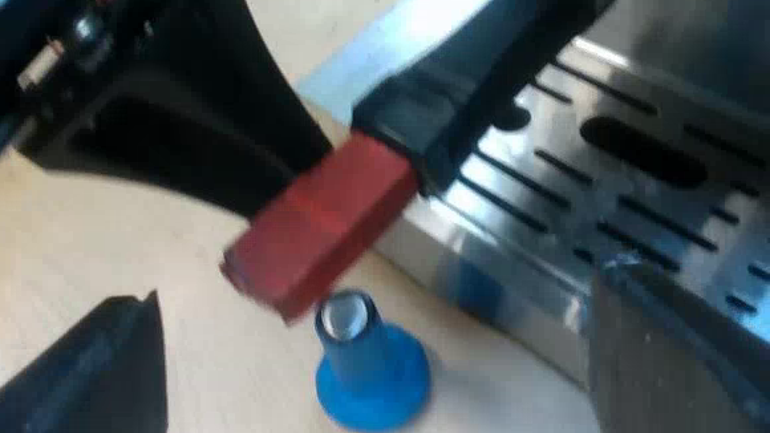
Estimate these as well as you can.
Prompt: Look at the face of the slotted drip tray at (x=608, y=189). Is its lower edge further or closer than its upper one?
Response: closer

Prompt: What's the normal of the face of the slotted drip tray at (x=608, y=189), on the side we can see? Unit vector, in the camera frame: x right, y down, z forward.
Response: x=-0.18, y=-0.55, z=-0.82

